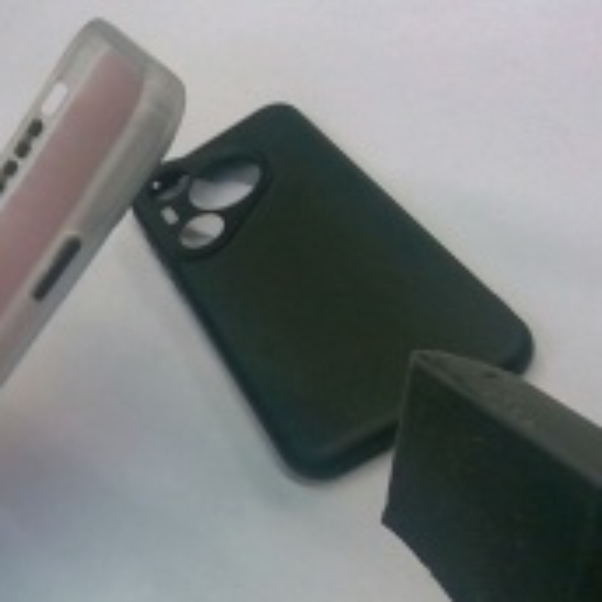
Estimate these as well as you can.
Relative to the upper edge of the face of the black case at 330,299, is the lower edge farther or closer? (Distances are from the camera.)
Closer.
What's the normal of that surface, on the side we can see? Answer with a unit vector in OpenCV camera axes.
[-0.24, -0.63, -0.74]
